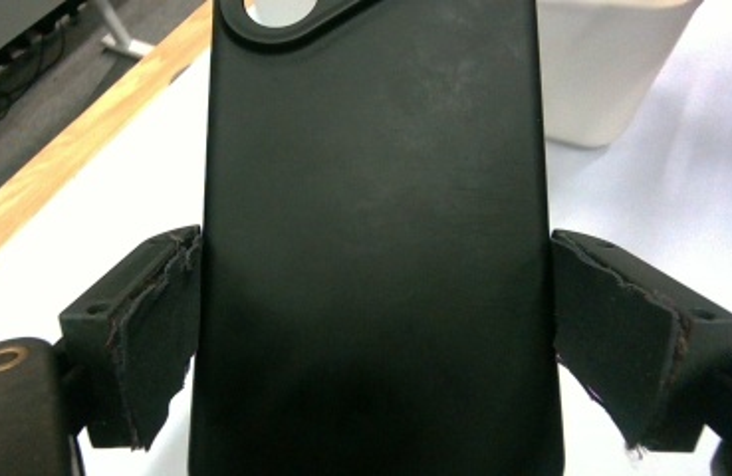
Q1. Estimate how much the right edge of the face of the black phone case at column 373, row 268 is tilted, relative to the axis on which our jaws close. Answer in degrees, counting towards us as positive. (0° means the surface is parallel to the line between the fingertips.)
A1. 1

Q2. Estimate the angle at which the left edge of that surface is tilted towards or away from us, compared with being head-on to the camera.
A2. towards by 4 degrees

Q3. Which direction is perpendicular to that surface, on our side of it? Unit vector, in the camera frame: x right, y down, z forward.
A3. [0.06, -0.18, -0.98]

